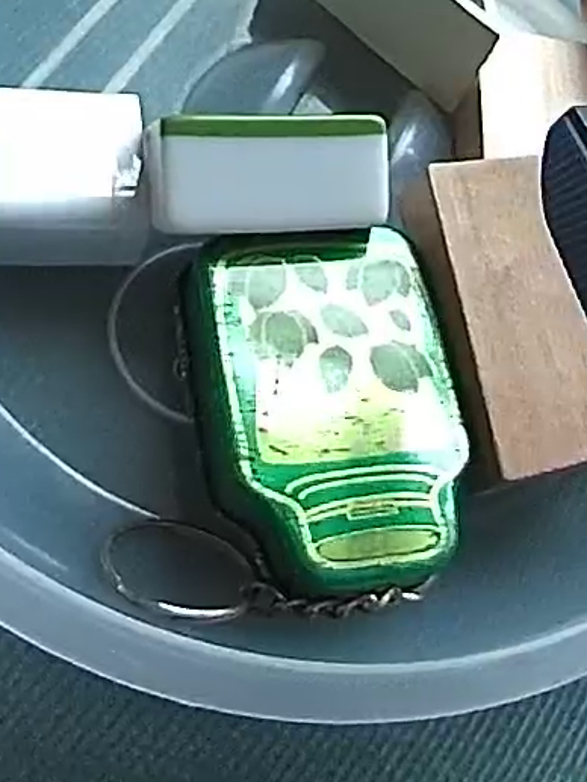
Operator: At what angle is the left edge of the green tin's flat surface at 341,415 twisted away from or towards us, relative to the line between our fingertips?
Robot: 9° towards us
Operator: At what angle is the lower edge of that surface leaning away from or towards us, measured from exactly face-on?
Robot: 19° towards us
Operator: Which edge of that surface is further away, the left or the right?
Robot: the right edge
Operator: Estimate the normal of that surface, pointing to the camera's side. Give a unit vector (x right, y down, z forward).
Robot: x=0.20, y=-0.33, z=-0.92
